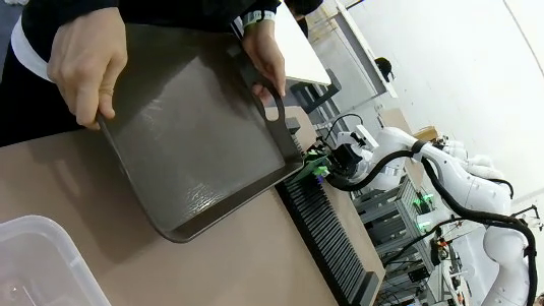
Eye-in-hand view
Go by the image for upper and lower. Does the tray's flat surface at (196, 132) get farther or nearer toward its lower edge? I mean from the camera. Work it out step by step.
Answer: Normal (right, down, forward): x=0.78, y=-0.33, z=-0.53
Result: nearer
